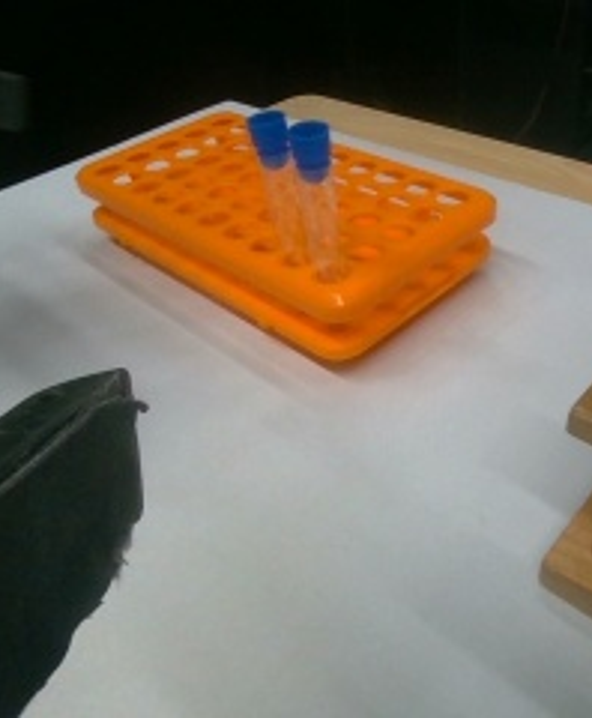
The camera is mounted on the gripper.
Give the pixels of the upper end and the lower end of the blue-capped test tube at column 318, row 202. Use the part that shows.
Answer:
column 306, row 120 and column 328, row 280
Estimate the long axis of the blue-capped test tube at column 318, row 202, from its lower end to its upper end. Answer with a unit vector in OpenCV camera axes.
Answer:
(-0.14, -0.70, -0.70)
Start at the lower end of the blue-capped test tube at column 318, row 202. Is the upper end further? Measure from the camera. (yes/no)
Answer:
no
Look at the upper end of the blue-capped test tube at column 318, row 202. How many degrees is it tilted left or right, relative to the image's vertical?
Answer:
8° left
